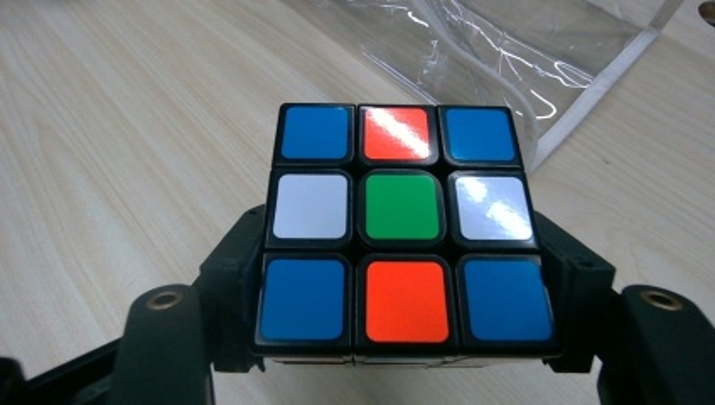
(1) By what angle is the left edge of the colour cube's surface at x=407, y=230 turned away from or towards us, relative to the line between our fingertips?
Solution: 1 degree away.
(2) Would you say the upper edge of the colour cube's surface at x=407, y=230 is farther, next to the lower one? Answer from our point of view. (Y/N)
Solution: Y
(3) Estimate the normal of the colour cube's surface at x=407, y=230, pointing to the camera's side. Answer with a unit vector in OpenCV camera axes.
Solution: [0.00, -0.48, -0.88]
